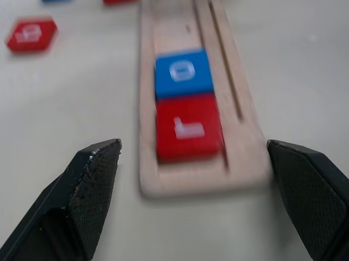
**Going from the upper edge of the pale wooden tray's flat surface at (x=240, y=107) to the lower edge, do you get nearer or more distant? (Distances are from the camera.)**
nearer

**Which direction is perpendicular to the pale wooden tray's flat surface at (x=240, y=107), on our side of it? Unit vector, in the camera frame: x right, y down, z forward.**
x=-0.13, y=-0.48, z=-0.87

